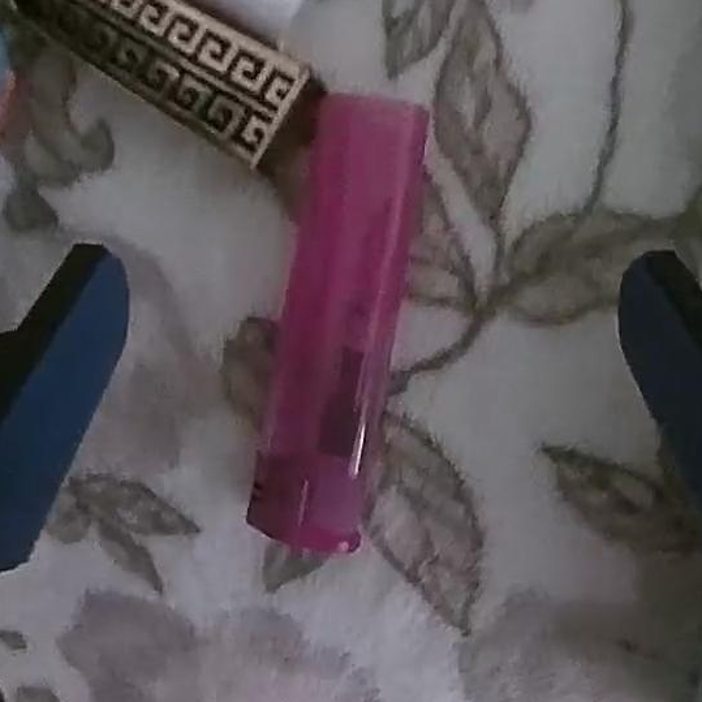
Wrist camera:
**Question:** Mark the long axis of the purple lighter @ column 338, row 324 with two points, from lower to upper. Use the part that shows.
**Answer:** column 292, row 548 and column 384, row 98

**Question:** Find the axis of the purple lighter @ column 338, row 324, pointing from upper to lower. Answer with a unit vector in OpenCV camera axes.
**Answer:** [-0.19, 0.98, 0.07]

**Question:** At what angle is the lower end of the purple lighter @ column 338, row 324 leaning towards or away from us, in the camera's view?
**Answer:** 3° away

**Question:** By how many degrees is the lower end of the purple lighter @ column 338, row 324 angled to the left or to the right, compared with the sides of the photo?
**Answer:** 11° left

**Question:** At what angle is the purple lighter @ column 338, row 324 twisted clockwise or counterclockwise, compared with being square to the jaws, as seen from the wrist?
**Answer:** 13° CW

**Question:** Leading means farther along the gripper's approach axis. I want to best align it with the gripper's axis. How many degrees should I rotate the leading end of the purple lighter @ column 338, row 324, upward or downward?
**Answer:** turn it 57° down

